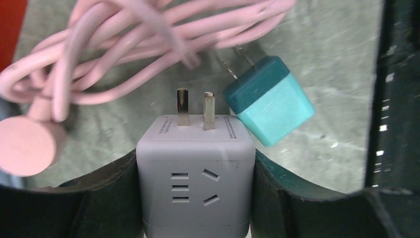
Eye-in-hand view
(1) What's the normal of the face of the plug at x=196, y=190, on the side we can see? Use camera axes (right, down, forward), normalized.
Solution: x=0.02, y=0.23, z=-0.97
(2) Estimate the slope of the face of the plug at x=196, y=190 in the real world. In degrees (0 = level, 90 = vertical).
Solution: 3°
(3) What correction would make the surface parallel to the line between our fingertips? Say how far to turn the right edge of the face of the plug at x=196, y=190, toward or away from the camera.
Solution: turn it 1° toward the camera
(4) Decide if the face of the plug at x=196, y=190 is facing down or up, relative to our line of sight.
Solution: down
